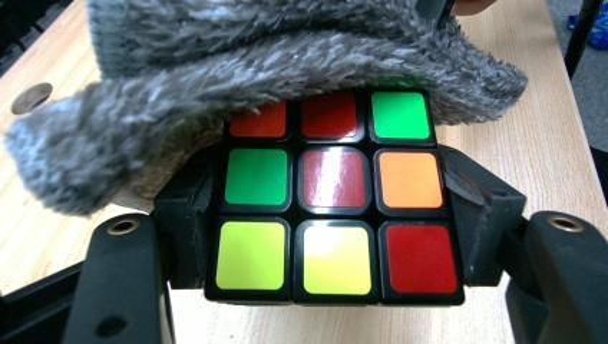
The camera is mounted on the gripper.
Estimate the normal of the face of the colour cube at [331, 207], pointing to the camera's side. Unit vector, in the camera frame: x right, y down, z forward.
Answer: (-0.03, -0.41, -0.91)
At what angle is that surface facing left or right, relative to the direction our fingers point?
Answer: 2° left.
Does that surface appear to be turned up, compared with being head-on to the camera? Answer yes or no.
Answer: Yes.
